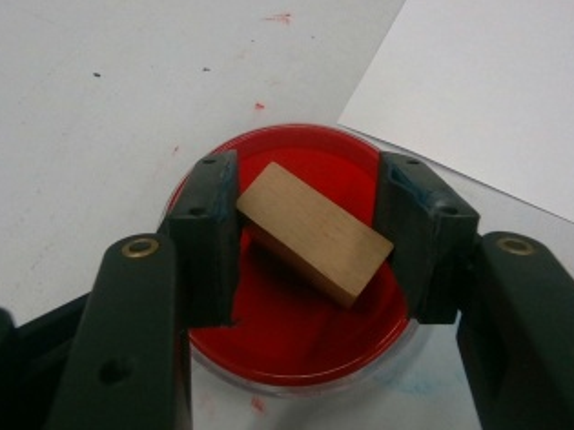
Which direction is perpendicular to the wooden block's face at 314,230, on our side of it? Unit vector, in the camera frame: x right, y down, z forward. x=0.03, y=-0.42, z=-0.91
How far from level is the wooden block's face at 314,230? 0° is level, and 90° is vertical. 7°
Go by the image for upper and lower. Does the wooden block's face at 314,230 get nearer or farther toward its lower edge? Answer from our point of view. nearer
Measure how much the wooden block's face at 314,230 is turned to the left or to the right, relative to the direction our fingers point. 2° right
